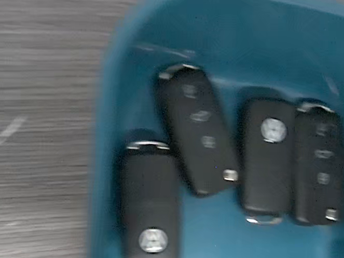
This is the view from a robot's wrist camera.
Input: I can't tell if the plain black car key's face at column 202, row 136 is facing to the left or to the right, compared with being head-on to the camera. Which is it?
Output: to the right
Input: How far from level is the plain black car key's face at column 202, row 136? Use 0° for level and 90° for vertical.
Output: 2°
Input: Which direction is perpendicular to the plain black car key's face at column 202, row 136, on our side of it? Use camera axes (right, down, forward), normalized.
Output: [0.27, -0.19, -0.94]
